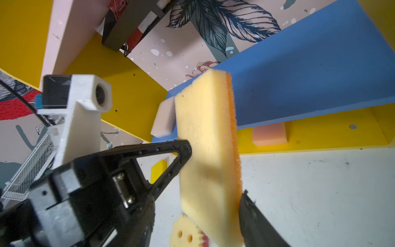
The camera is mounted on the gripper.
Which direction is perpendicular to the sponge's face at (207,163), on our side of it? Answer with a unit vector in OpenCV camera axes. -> [-0.86, 0.06, -0.50]
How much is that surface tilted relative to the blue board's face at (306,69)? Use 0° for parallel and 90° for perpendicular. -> 34°
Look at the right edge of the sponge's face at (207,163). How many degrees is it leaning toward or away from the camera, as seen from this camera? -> Toward the camera by 57°
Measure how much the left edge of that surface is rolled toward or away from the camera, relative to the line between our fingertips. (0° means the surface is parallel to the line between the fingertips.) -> Away from the camera by 60°
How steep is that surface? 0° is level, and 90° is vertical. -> 34°
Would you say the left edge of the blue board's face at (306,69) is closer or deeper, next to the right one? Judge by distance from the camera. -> Deeper
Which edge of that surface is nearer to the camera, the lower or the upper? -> The lower edge
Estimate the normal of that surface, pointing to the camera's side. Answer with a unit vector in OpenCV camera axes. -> [-0.61, -0.45, -0.65]
